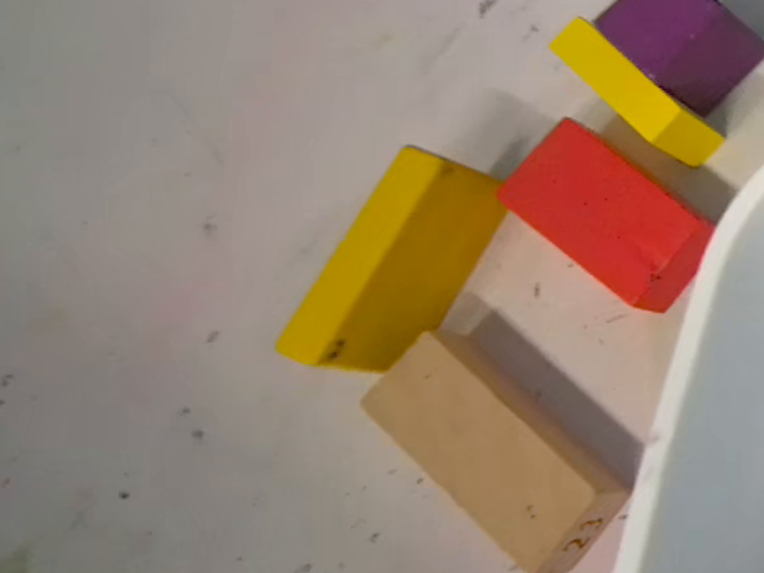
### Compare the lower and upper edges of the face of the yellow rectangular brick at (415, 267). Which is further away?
lower

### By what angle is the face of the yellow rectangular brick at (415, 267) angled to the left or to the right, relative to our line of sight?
right by 39°

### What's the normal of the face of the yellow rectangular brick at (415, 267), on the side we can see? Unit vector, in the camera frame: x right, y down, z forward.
(0.58, 0.37, -0.73)

